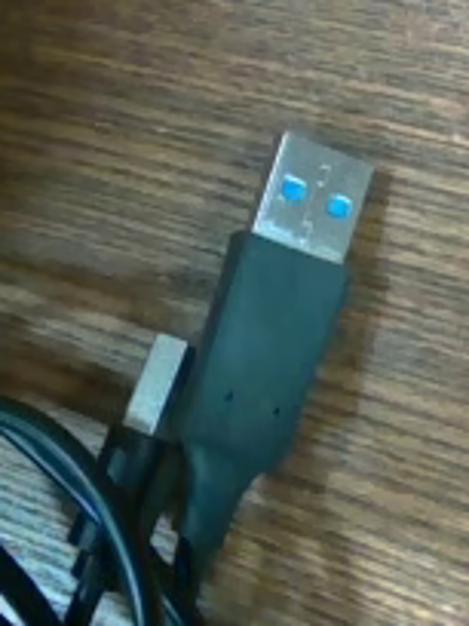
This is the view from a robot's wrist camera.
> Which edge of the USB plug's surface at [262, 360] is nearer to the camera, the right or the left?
left
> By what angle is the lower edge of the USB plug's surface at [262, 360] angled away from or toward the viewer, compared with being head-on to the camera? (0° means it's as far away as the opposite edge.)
4° away
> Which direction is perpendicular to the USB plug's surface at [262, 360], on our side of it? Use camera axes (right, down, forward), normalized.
[0.14, 0.02, -0.99]
